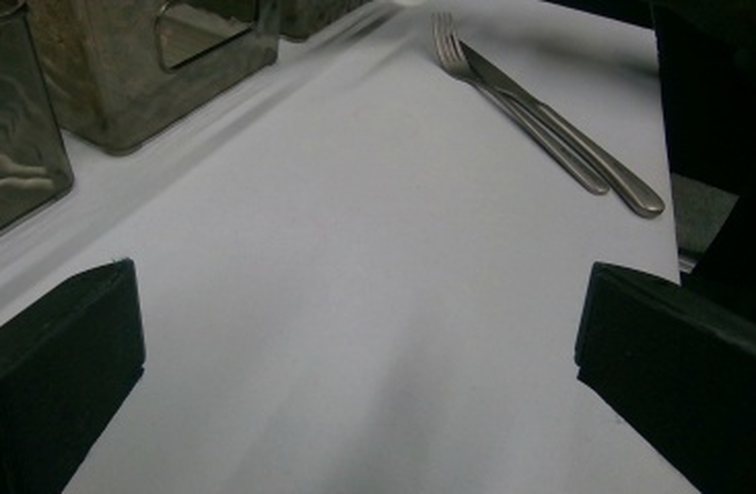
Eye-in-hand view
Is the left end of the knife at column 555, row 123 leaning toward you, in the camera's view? no
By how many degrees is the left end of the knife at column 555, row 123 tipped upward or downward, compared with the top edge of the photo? 38° up
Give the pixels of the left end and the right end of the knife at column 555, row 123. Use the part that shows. column 457, row 46 and column 664, row 209
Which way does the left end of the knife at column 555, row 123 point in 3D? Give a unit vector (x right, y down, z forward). [-0.45, -0.71, 0.54]
